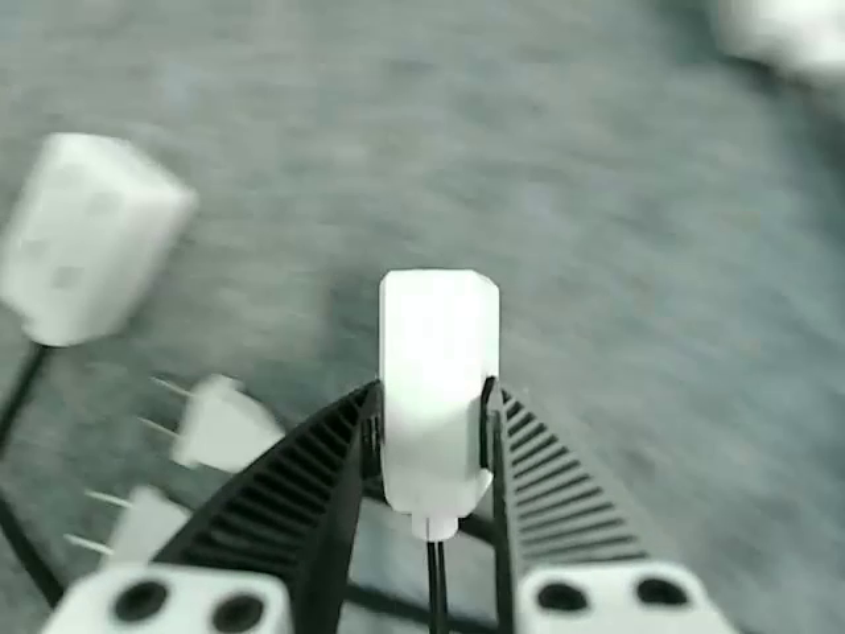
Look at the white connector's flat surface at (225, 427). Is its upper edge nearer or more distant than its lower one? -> Nearer
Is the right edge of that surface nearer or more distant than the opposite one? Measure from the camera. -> Nearer
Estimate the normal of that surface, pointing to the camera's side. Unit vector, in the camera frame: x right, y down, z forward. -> x=-0.20, y=0.12, z=-0.97
